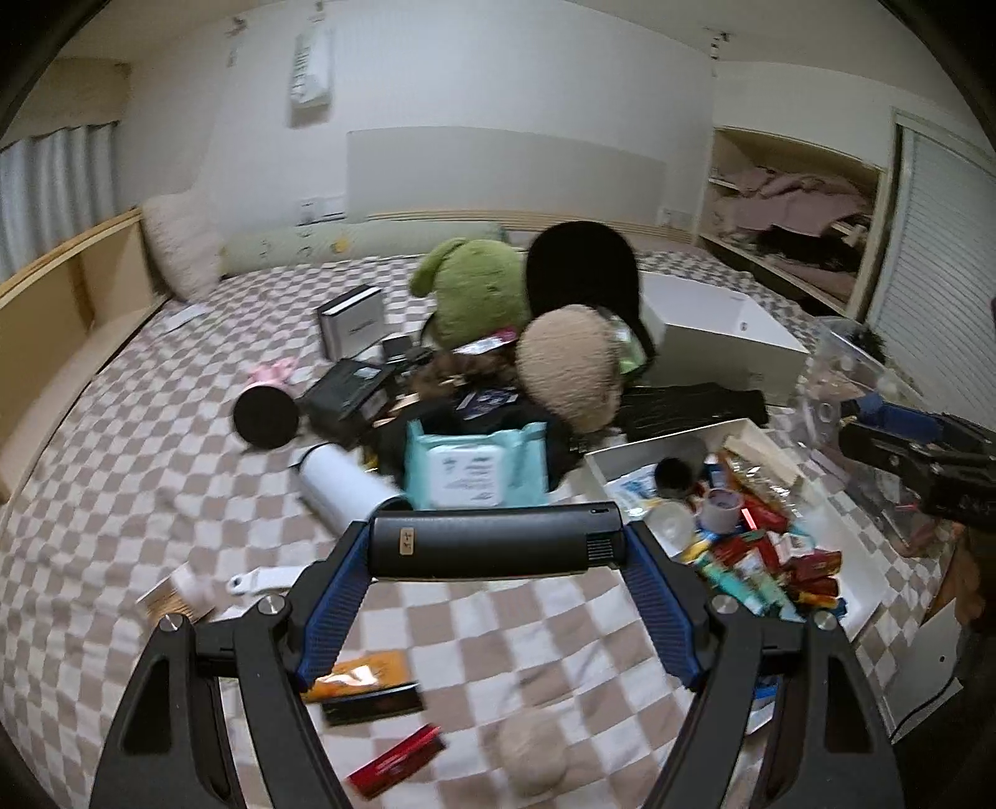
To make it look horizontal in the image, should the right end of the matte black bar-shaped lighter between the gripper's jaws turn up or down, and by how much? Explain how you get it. Ends: right x=623, y=531; left x=367, y=550
Result: Turn it down by 4 deg
